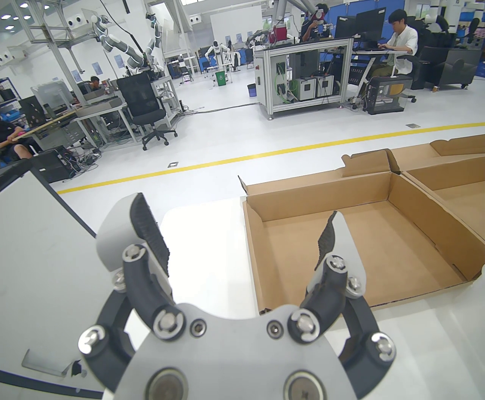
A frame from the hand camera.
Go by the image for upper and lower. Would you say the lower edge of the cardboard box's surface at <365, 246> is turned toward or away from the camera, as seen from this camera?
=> toward the camera
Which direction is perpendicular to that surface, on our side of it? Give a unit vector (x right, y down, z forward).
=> (-0.15, -0.77, -0.62)
